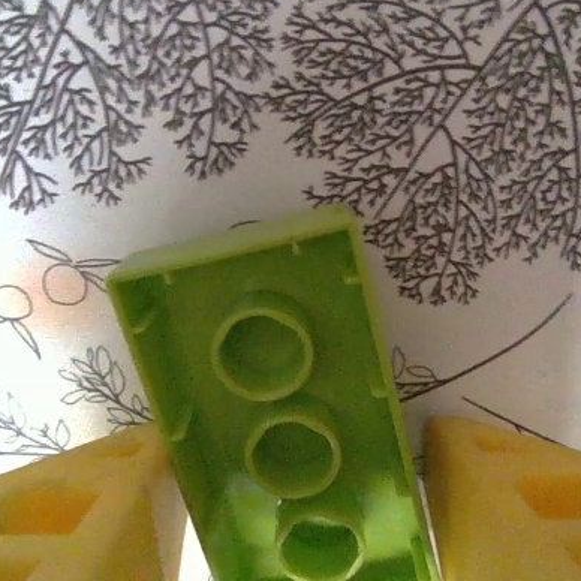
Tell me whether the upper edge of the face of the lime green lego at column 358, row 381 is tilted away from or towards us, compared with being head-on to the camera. towards us
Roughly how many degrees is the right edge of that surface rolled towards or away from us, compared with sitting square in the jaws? towards us by 3°
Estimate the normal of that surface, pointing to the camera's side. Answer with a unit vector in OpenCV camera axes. (-0.06, 0.42, -0.91)
